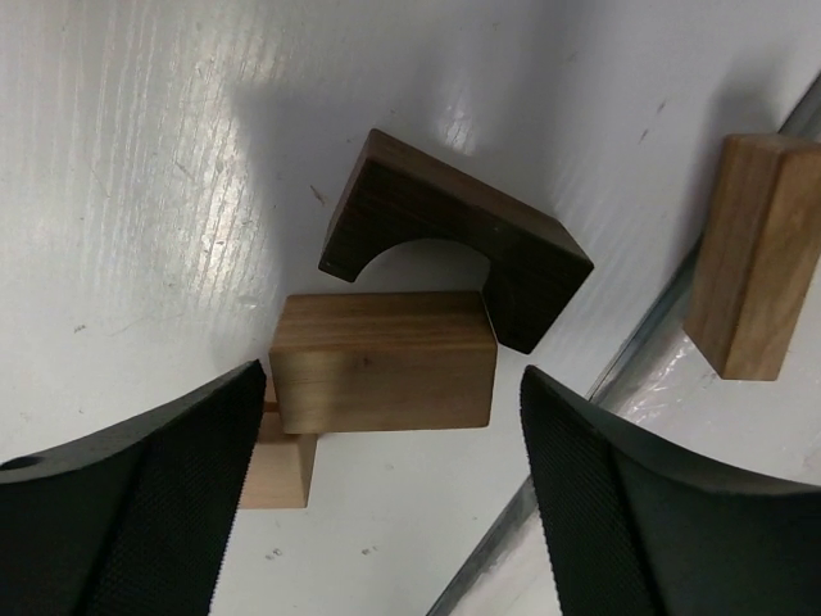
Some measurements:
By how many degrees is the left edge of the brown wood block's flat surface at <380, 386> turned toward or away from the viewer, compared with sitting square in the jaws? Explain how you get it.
Normal (right, down, forward): [0.03, 0.49, -0.87]
Line between the fingertips: [1.00, 0.01, 0.00]
Result: toward by 2 degrees

